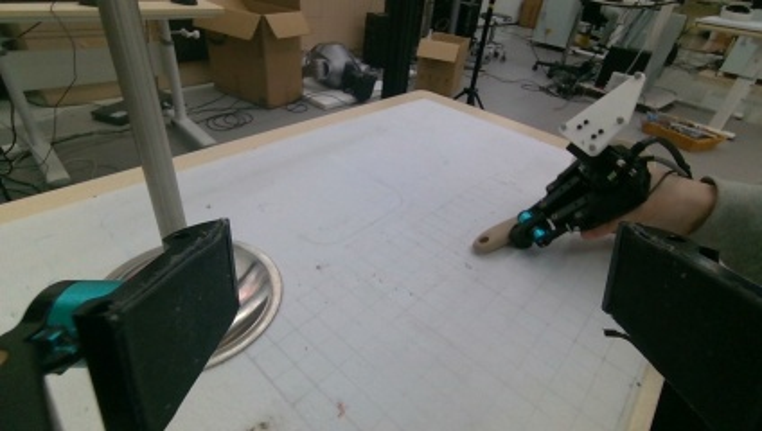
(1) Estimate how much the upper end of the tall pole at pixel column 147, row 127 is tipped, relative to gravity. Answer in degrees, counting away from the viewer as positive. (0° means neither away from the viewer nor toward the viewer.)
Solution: 1
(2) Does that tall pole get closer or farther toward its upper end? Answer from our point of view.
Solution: closer
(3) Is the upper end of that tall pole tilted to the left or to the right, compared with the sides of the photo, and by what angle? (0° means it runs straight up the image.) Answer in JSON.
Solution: {"direction": "left", "degrees": 13}
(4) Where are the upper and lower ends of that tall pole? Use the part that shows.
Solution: column 118, row 0 and column 172, row 236
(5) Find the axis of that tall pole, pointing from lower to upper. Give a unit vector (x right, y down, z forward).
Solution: [0.11, -0.83, -0.55]
